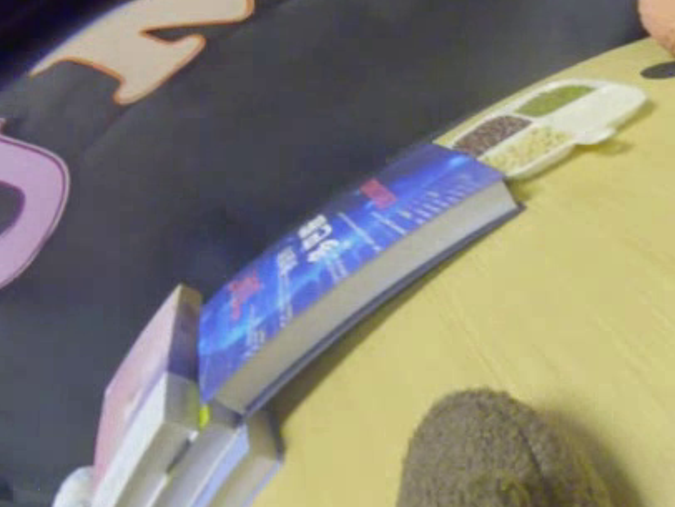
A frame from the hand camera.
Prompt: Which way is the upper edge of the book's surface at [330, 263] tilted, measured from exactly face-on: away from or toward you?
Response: Away.

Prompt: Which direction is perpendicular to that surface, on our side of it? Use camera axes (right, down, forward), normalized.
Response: [-0.60, -0.70, -0.39]

